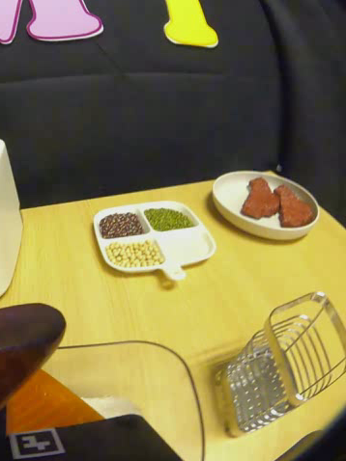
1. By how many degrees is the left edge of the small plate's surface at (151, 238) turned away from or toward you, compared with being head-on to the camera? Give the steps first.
Normal (right, down, forward): (0.09, -0.81, -0.57)
Result: 5 deg toward me
